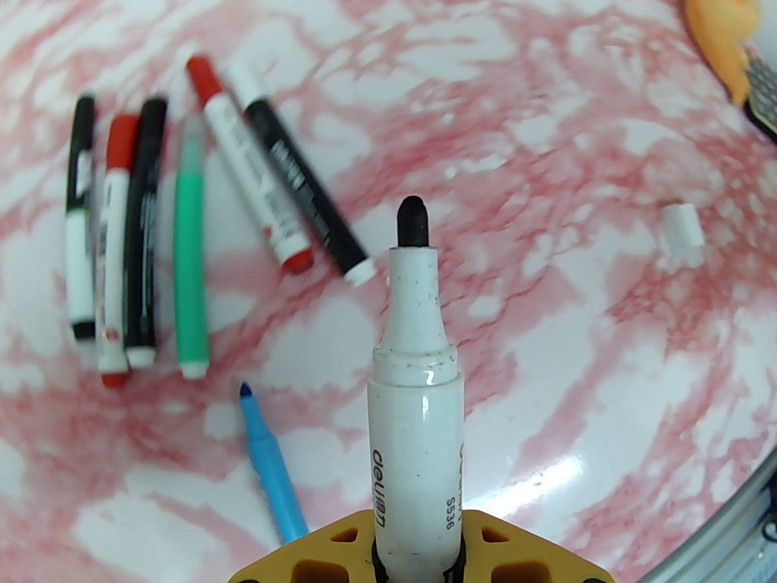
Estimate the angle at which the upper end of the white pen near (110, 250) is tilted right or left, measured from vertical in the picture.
right by 3°
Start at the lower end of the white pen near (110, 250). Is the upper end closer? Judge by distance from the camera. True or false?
false
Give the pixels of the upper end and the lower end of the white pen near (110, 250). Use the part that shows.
(127, 114) and (114, 388)
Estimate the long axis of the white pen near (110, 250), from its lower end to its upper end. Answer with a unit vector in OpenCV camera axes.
(-0.13, -0.98, 0.18)
